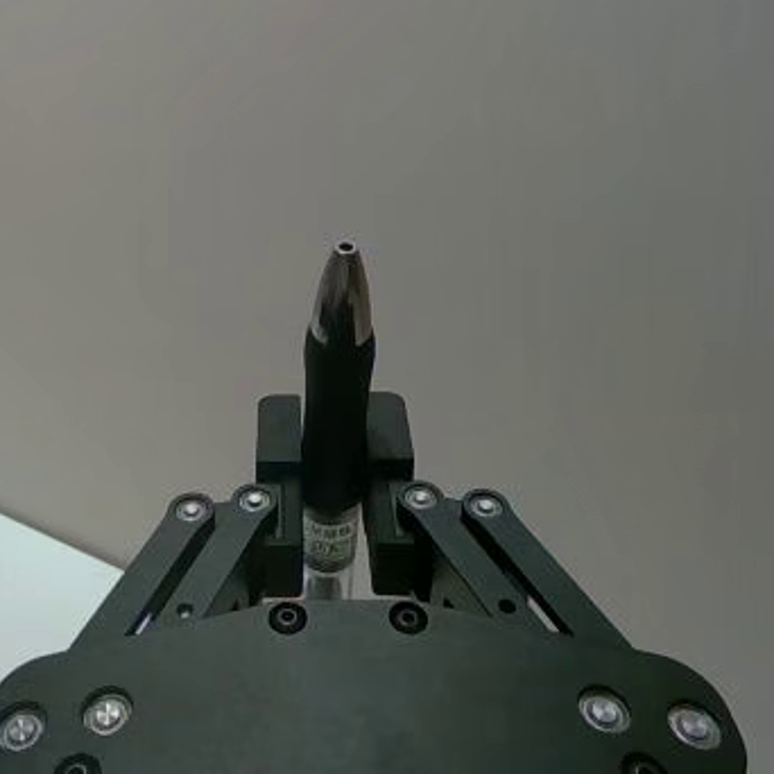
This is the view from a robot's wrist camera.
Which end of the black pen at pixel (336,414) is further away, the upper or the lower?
the lower end
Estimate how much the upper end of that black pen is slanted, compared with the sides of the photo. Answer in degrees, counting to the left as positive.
-4
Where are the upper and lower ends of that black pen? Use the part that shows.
(350,241) and (322,599)
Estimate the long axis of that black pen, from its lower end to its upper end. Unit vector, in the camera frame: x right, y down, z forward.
[0.09, -0.82, -0.57]
